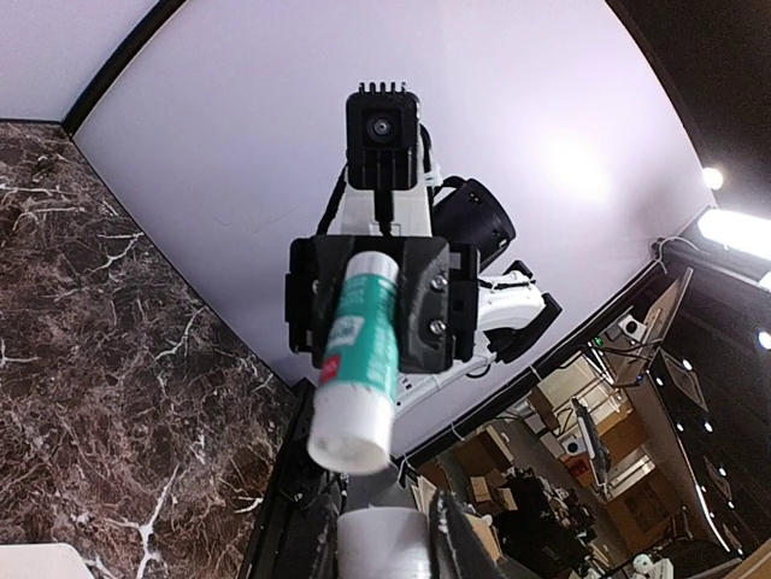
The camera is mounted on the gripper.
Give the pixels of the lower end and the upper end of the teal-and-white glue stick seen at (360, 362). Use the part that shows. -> (349, 473) and (372, 251)
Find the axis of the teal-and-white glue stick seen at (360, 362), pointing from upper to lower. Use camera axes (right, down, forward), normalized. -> x=-0.03, y=0.63, z=-0.78
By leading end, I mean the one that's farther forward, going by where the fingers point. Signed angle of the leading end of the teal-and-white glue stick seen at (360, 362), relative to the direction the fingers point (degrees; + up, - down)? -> 15
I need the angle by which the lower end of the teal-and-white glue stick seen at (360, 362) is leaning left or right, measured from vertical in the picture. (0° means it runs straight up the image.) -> 6° left.
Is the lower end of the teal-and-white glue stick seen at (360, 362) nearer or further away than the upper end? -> Nearer.
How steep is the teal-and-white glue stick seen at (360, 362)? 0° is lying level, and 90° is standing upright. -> 16°.
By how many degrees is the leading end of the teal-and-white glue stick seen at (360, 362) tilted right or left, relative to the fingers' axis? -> 3° right.
